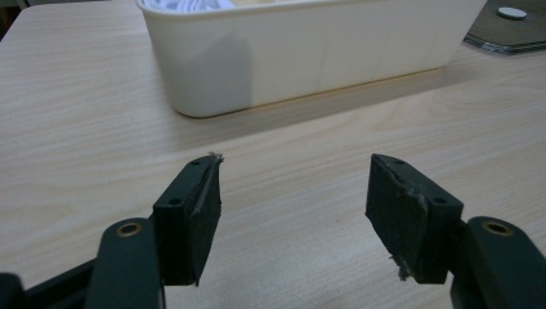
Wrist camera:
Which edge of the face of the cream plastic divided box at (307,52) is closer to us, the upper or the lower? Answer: the upper edge
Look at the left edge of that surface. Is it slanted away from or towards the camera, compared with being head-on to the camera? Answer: towards the camera
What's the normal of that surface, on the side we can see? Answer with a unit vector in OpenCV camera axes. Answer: x=0.37, y=0.71, z=-0.61
